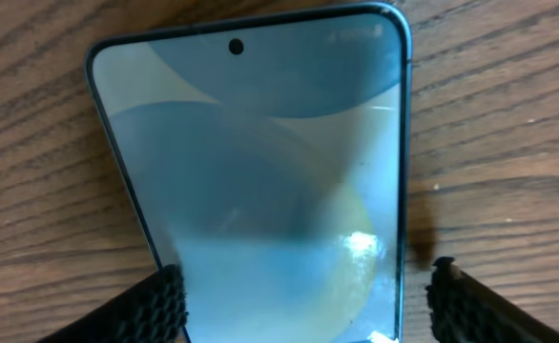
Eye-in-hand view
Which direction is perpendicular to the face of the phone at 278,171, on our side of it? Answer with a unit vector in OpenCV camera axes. x=-0.10, y=0.41, z=-0.91
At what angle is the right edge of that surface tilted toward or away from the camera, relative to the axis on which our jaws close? Toward the camera by 3 degrees
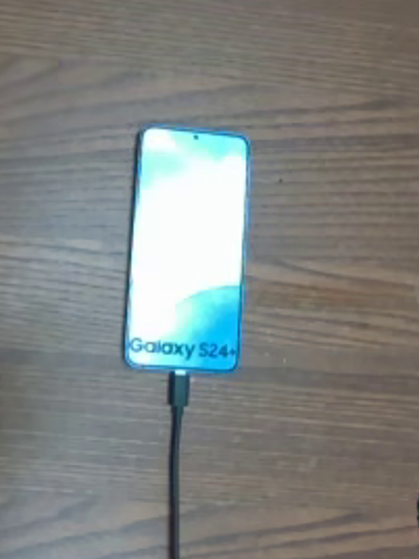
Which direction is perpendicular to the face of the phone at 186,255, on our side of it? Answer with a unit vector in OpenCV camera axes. x=0.29, y=-0.04, z=-0.96
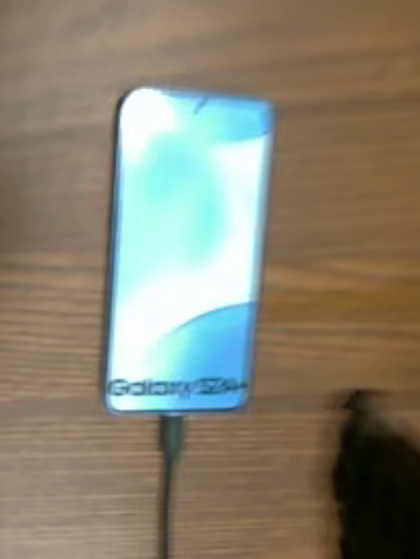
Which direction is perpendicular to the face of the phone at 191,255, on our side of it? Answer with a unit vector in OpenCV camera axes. x=0.32, y=0.22, z=-0.92
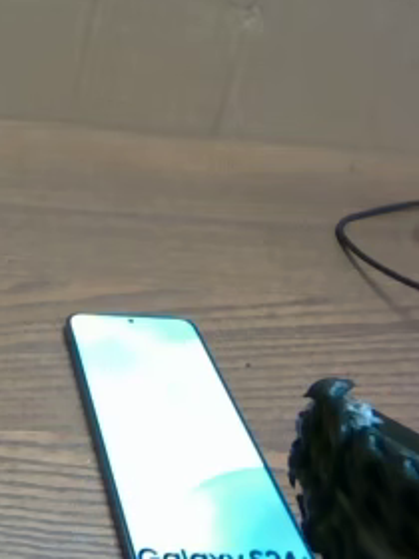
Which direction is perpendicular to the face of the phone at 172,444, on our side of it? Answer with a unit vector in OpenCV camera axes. x=0.28, y=-0.80, z=-0.54
